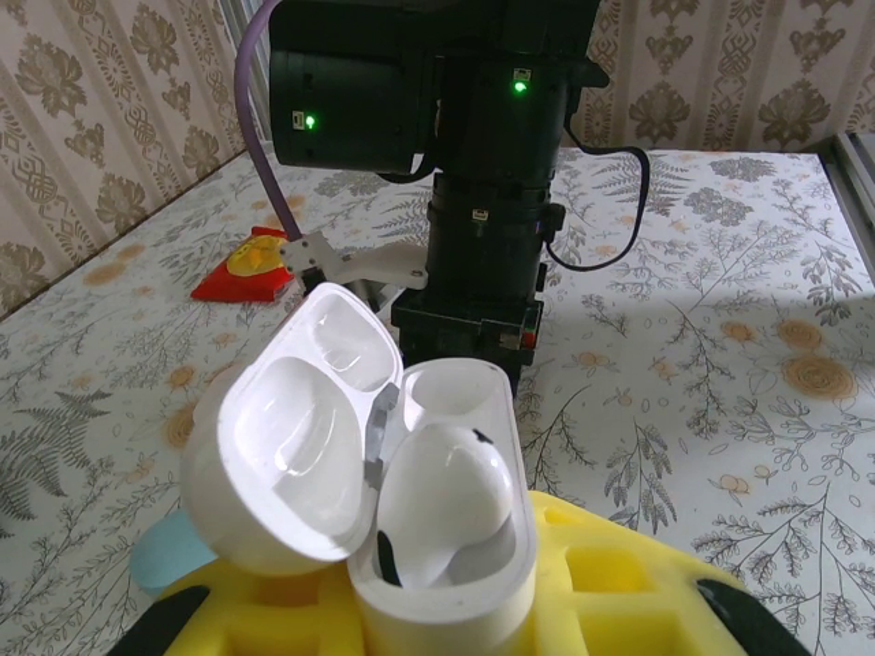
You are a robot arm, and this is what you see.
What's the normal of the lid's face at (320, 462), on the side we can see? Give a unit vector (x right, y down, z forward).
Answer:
[0.62, -0.68, -0.39]
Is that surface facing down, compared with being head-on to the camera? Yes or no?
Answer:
no
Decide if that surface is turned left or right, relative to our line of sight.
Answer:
right
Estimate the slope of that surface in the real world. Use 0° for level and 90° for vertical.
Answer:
46 deg
